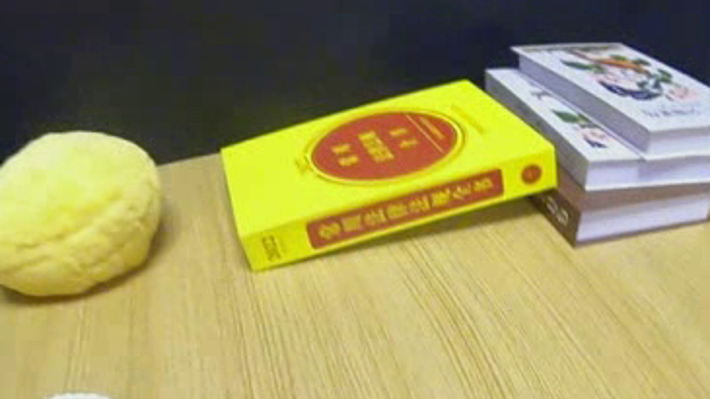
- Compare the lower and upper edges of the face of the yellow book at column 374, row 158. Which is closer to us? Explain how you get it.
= Normal (right, down, forward): x=-0.18, y=-0.81, z=-0.55
Result: the lower edge
